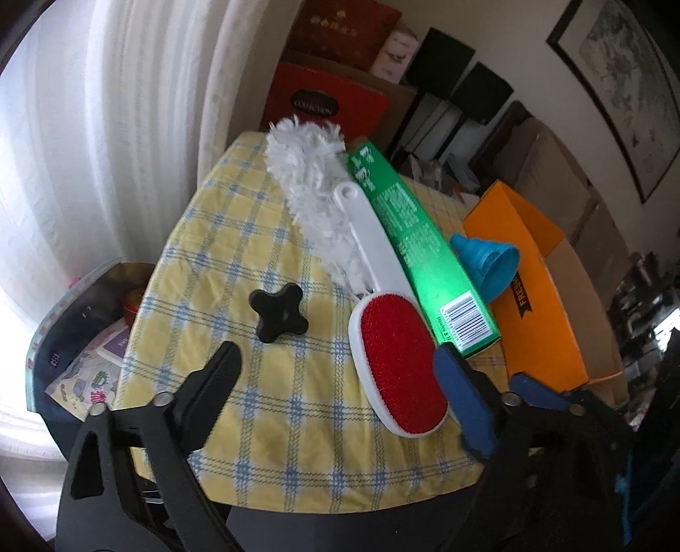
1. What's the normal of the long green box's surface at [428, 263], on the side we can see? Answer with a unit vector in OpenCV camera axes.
(-0.56, -0.26, -0.78)
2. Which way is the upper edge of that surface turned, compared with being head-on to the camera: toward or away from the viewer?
Away
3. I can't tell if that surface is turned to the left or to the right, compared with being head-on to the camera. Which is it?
Left
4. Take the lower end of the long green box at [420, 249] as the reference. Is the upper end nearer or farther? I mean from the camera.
Farther
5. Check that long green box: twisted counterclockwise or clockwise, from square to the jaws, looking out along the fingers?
CCW
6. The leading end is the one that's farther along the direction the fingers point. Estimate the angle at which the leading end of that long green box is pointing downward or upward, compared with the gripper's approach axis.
43 degrees up
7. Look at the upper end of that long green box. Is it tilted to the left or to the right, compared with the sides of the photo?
Left
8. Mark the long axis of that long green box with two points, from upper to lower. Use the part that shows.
[358, 148] and [473, 355]
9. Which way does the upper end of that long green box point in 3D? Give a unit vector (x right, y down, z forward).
(-0.29, -0.82, 0.49)
